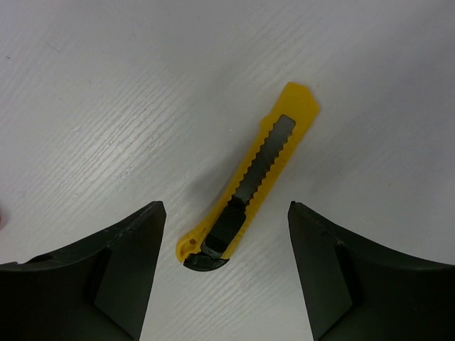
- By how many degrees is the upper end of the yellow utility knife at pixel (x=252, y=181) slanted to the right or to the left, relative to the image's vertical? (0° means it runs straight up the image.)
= 31° to the right.
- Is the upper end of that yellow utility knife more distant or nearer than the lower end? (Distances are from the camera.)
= Nearer.
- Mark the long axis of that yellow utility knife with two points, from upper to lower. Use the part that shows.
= (x=308, y=88) and (x=197, y=274)
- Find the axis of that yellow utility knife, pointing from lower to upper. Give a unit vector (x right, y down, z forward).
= x=0.49, y=-0.85, z=-0.17
